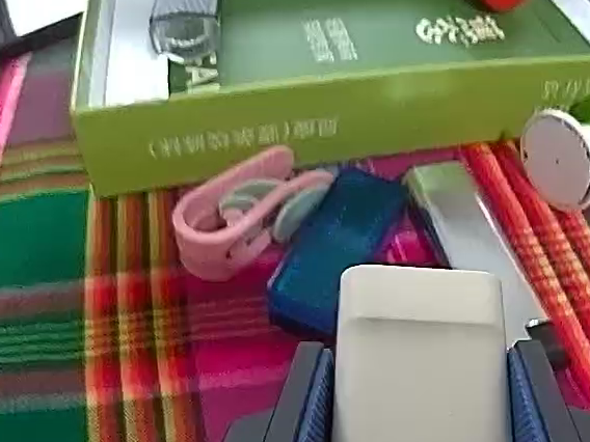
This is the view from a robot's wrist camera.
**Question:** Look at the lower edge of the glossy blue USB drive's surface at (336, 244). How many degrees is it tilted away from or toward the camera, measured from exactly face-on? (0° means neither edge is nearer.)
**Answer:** 37° toward

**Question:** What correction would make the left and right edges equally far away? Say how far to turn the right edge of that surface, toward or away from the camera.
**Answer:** turn it 4° toward the camera

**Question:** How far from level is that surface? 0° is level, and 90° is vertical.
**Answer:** 2°

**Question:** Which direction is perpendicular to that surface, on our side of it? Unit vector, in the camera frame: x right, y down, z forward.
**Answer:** x=0.01, y=-0.63, z=-0.77

